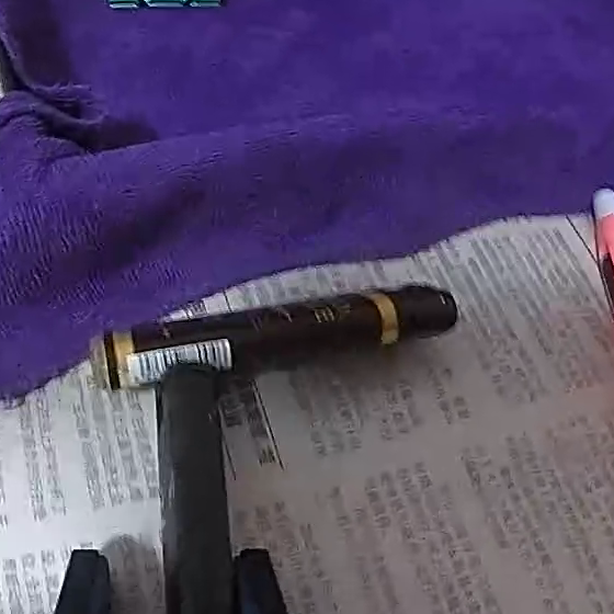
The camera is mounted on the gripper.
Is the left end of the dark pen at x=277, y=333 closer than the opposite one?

Yes

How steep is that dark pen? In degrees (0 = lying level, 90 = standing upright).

3°

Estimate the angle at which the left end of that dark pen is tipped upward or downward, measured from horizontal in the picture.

Downward by 8°

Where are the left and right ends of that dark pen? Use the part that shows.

x=94, y=360 and x=458, y=309

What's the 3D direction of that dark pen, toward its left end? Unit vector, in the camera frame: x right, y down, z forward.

x=-0.94, y=0.13, z=-0.32

